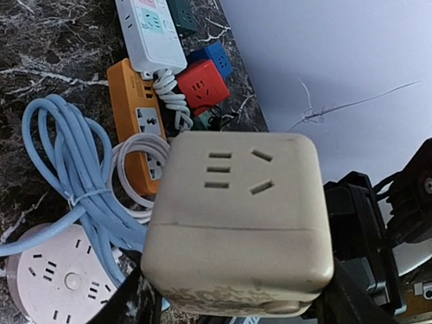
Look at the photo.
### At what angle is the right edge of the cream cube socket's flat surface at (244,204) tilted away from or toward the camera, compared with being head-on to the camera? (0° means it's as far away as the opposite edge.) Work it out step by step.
Normal (right, down, forward): x=-0.06, y=-0.73, z=-0.69
Result: 0 deg

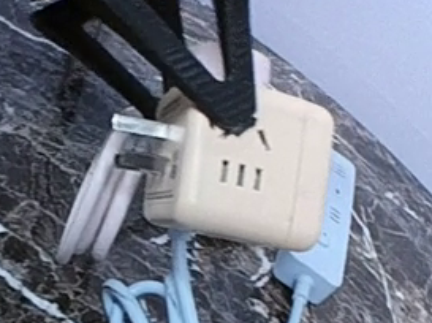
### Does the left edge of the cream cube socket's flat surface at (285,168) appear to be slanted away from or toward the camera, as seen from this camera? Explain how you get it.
Normal (right, down, forward): x=0.33, y=-0.10, z=-0.94
Result: toward

